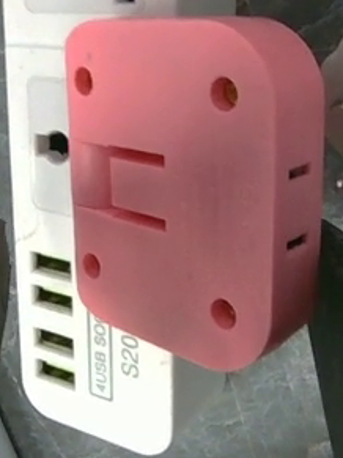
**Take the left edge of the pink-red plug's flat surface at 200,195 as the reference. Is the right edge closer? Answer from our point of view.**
Yes

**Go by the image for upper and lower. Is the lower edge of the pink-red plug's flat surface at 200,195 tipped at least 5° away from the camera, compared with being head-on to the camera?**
Yes

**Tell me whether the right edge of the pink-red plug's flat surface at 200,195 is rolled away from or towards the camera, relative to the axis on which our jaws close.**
Towards

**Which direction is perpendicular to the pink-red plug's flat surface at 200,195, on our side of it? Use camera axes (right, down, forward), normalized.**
(-0.63, 0.26, -0.73)

